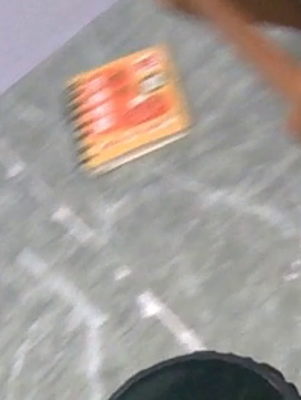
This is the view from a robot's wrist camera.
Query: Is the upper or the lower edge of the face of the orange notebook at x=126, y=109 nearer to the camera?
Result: The lower edge
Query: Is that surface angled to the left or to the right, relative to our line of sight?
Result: To the left
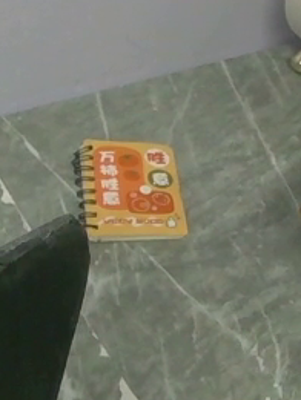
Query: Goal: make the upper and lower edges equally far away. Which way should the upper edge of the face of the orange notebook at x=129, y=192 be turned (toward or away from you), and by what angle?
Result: Turn it toward me by 41°
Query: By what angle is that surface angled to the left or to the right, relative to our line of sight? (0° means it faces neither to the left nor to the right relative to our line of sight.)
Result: To the right by 12°
